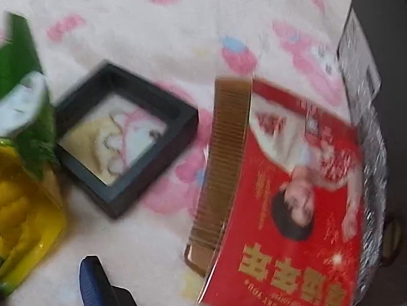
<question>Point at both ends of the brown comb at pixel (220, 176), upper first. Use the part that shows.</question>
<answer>(233, 76) and (193, 273)</answer>
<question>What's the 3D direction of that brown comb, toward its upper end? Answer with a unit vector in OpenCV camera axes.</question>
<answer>[0.20, -0.81, 0.55]</answer>
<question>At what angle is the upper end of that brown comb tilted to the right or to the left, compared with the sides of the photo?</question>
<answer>12 deg right</answer>
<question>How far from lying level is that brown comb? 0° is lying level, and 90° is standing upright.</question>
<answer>1 deg</answer>
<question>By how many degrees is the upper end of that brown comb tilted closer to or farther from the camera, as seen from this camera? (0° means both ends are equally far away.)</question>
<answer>34 deg farther</answer>
